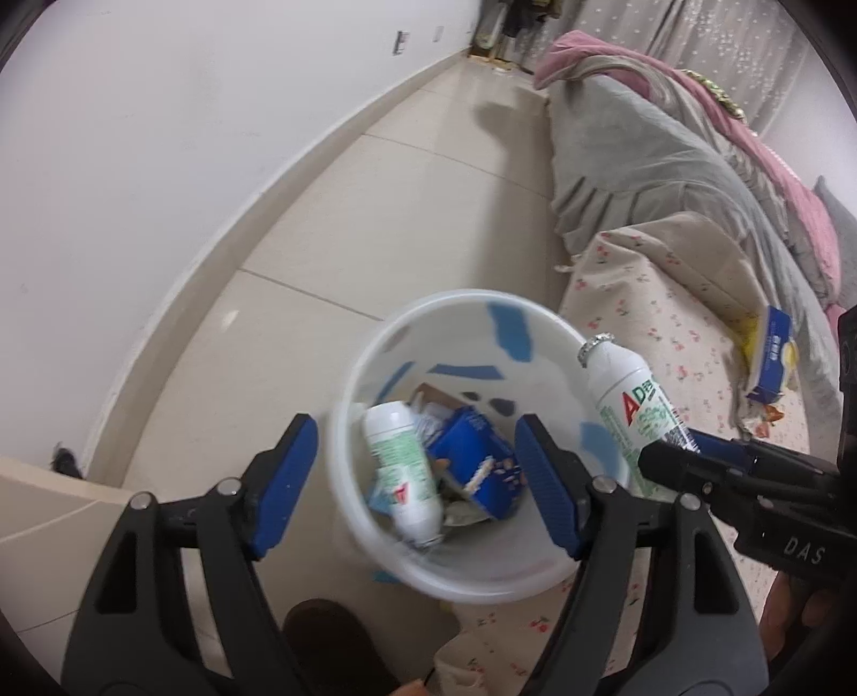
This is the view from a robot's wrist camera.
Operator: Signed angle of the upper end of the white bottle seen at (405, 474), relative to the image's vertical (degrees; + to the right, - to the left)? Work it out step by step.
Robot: Ends: upper (381, 403); lower (431, 544)
Result: -20
